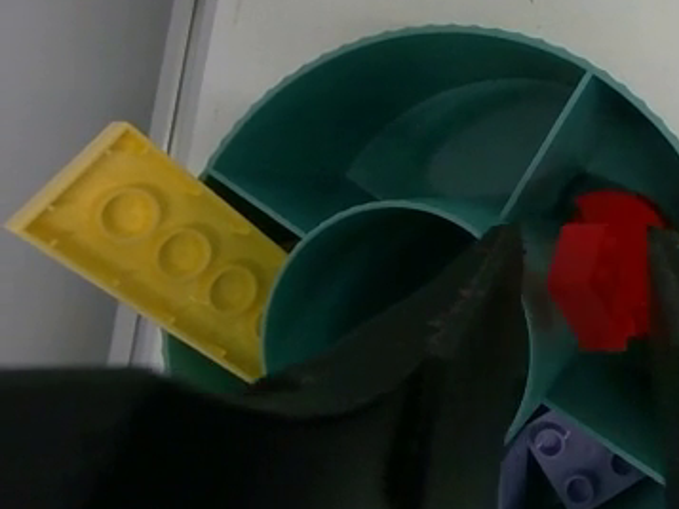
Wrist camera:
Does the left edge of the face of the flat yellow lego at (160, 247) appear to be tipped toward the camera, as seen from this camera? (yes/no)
yes
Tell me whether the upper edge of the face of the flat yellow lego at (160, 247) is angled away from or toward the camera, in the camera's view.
toward
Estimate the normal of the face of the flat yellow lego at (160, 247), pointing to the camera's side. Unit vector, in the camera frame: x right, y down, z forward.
[0.40, 0.23, -0.88]
